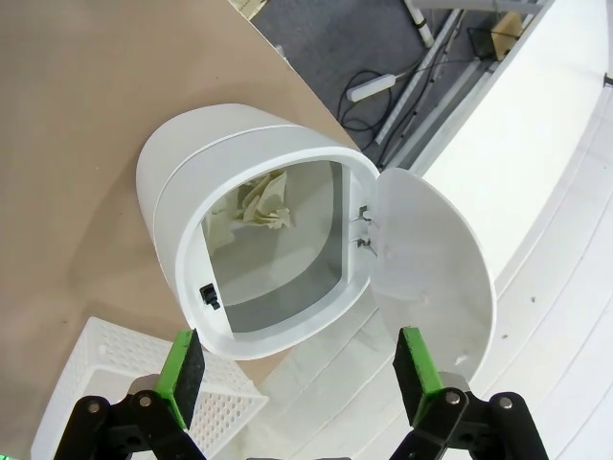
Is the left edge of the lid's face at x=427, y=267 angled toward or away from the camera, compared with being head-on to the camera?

away

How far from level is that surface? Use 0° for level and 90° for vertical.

74°

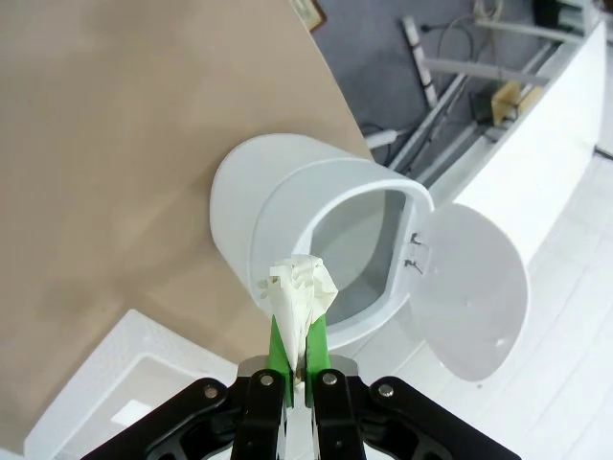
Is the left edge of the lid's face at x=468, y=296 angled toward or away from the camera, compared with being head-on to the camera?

away

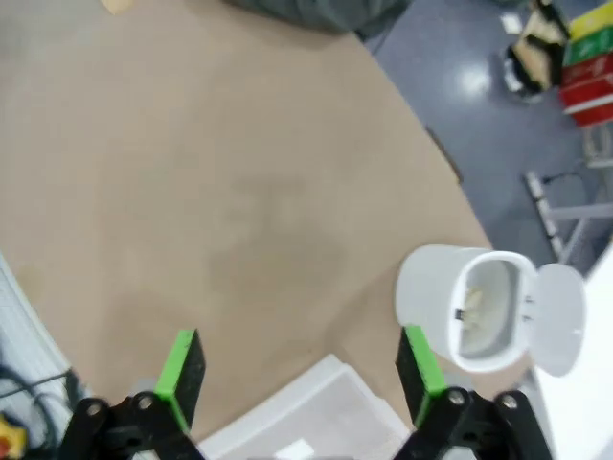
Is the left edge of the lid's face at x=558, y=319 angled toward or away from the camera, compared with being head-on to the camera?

away

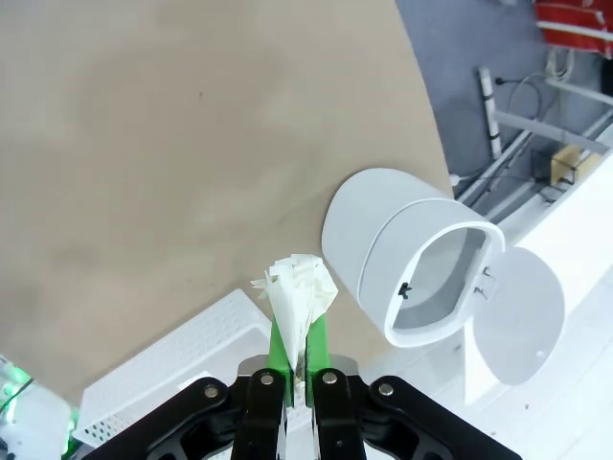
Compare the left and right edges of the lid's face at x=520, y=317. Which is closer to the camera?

right

